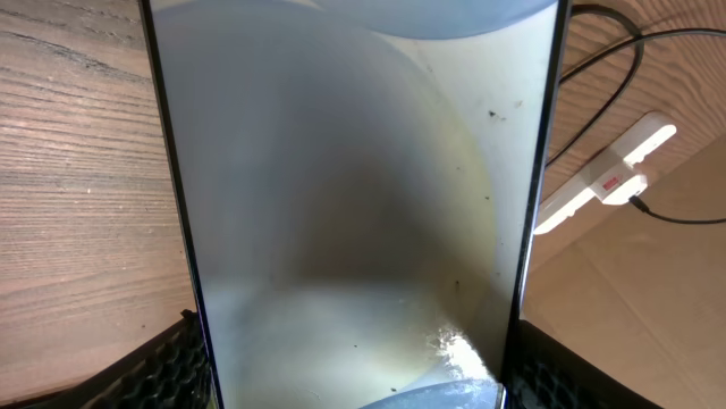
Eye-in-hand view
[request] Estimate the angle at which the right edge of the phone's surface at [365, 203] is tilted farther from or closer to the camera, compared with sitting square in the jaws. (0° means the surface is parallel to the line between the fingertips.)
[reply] 0 degrees
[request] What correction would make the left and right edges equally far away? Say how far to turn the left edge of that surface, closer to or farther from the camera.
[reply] 0 degrees
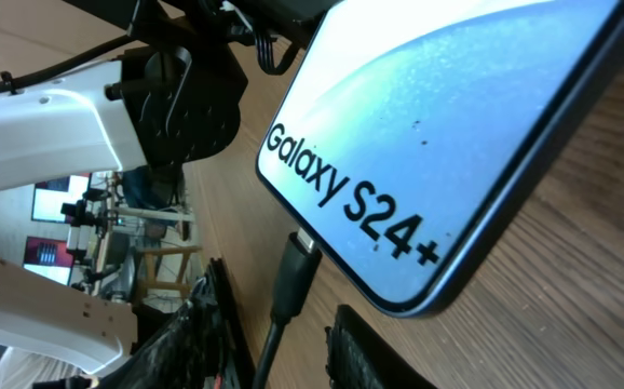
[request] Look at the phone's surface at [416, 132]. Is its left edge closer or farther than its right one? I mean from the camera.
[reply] farther
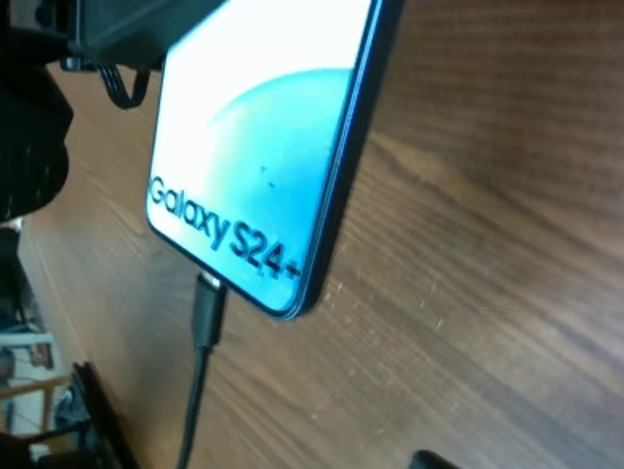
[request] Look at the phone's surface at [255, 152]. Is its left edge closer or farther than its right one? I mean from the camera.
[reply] farther
